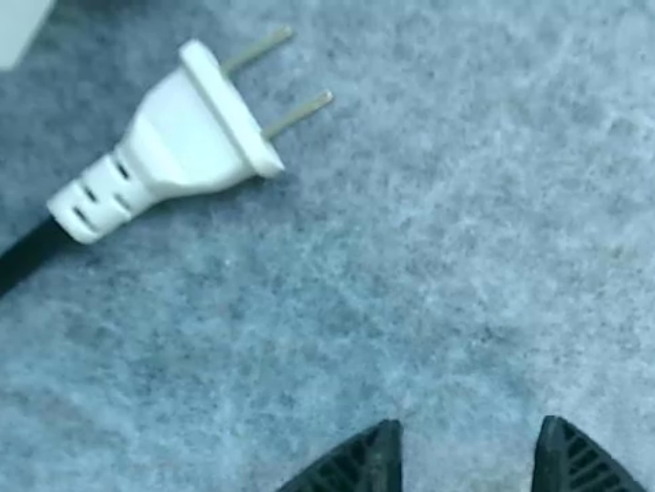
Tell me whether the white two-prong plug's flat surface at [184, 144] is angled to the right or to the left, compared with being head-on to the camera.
left
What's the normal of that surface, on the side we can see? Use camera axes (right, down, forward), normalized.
(-0.20, 0.09, -0.98)
